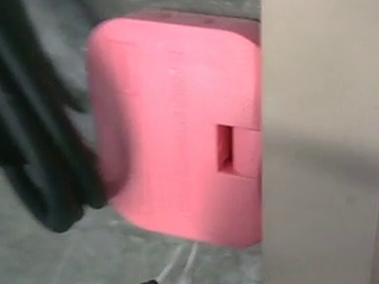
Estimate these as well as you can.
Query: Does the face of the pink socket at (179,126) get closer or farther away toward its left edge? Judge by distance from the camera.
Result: Farther away
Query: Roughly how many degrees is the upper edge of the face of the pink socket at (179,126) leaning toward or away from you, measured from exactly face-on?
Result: 22 degrees toward
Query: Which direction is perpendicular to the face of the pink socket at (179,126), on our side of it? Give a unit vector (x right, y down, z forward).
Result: x=-0.41, y=0.37, z=-0.83
